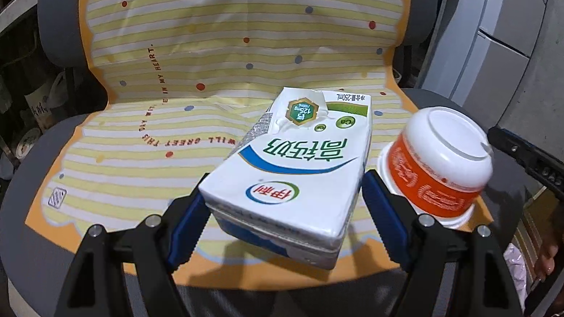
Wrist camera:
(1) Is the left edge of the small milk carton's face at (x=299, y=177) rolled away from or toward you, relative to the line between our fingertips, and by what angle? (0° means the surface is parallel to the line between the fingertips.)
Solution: away from me by 5 deg
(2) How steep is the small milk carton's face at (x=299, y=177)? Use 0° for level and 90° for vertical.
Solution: 12 deg
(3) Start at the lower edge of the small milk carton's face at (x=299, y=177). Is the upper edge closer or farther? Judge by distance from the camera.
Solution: farther
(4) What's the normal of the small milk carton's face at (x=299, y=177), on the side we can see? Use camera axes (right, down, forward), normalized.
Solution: [-0.09, -0.80, -0.60]
